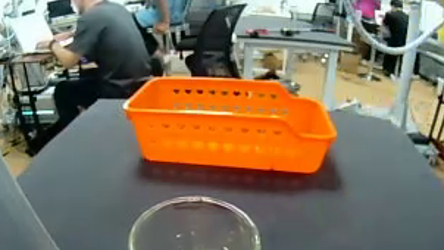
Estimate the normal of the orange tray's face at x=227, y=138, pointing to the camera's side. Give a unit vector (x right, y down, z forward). [-0.12, 0.57, -0.81]
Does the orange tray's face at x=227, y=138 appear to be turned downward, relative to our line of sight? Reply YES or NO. YES
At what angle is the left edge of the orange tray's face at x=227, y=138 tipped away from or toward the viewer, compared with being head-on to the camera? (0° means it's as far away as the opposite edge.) 8° away
